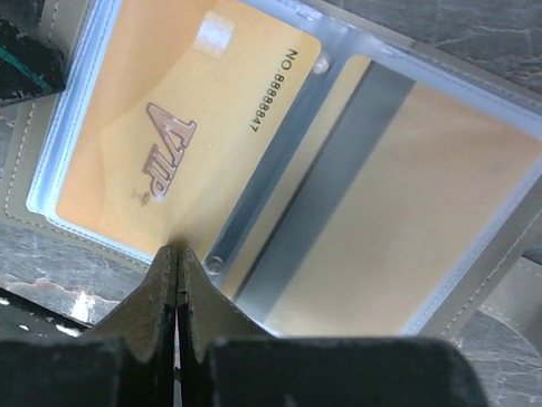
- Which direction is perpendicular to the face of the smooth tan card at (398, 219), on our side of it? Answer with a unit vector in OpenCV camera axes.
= [0.02, 0.34, -0.94]
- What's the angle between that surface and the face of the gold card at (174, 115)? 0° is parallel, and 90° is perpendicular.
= 2 deg
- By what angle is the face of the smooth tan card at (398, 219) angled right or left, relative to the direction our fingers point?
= Left by 12 deg
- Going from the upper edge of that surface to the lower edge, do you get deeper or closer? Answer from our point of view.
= Deeper
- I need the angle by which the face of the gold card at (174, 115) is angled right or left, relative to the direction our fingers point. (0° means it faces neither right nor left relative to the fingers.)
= Left by 12 deg
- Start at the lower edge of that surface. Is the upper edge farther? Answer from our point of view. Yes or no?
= No
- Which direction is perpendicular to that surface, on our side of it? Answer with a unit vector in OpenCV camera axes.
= [0.01, 0.37, -0.93]
